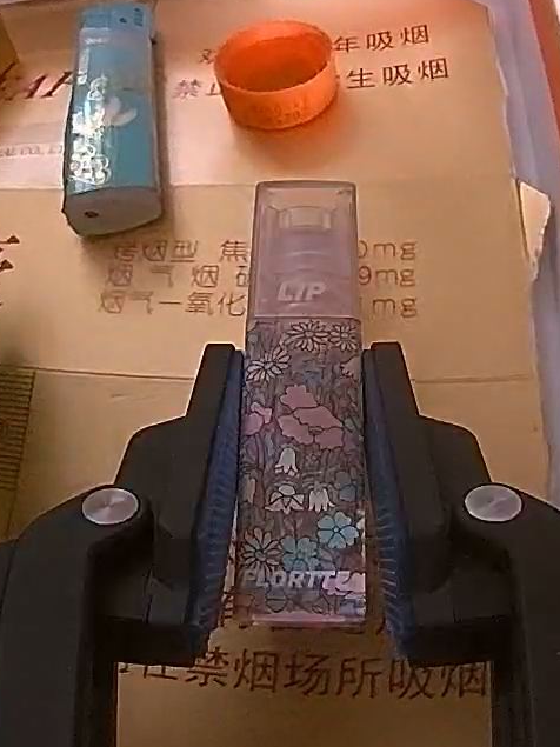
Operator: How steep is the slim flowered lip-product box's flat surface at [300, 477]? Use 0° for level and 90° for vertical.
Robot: 5°
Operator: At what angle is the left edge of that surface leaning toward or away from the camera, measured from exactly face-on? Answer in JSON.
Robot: {"direction": "away", "degrees": 5}
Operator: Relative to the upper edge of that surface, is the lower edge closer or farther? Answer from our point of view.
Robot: Closer
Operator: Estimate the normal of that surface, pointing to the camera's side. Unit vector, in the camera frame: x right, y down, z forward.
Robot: x=-0.10, y=-0.34, z=-0.93
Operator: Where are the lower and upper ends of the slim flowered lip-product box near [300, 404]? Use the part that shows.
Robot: [303, 625] and [298, 180]
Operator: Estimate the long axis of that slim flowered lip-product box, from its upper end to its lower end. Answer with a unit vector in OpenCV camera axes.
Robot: x=0.00, y=0.93, z=-0.37
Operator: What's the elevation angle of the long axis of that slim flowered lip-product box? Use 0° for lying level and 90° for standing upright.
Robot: 3°
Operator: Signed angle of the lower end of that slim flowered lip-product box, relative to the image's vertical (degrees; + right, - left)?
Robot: 1
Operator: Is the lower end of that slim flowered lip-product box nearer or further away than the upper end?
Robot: Nearer
